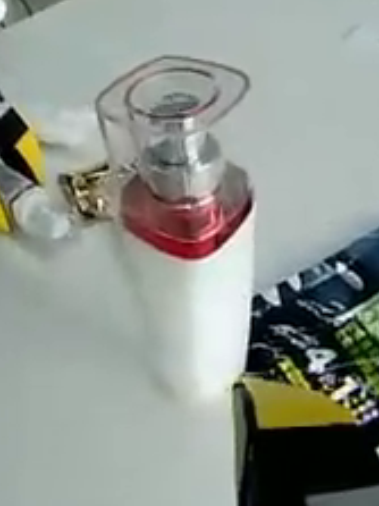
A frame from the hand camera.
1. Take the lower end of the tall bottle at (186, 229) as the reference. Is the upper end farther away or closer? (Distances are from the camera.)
Closer.
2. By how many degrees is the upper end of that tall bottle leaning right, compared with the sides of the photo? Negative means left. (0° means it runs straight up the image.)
-7
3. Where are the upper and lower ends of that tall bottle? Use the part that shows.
(161, 58) and (205, 400)
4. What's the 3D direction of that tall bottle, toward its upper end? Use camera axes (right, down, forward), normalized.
(-0.10, -0.74, -0.66)
